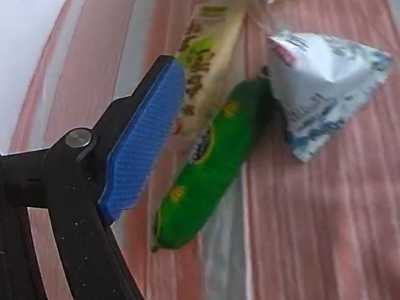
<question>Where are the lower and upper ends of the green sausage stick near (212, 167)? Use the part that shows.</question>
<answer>(157, 254) and (267, 78)</answer>
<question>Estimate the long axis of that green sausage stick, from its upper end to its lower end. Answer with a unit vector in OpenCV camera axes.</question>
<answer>[-0.53, 0.84, 0.05]</answer>
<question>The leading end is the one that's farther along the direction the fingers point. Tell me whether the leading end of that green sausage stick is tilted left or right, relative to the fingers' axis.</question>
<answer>Right</answer>
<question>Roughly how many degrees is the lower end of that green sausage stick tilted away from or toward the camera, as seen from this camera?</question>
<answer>5° away from the camera</answer>
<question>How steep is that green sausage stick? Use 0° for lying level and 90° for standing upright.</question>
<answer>1°</answer>
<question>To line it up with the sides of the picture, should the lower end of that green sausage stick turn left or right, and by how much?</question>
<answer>Turn it 32° right</answer>
